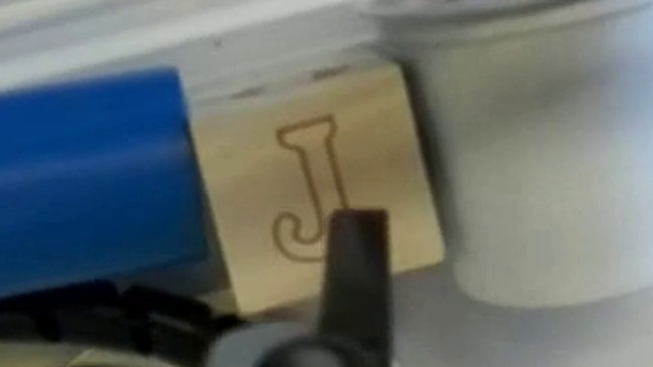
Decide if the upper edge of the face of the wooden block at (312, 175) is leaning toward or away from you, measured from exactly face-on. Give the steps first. Normal (right, down, forward): [0.22, 0.26, -0.94]
Result: toward
